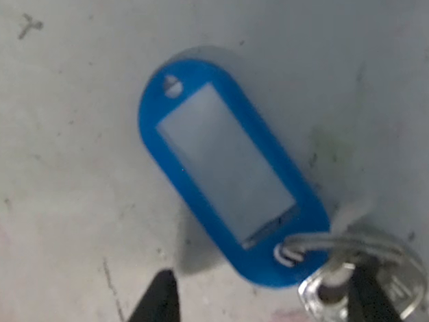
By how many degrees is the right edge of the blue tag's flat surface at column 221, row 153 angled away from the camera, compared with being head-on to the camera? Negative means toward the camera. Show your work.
Normal (right, down, forward): x=-0.17, y=0.49, z=-0.85
Result: -10
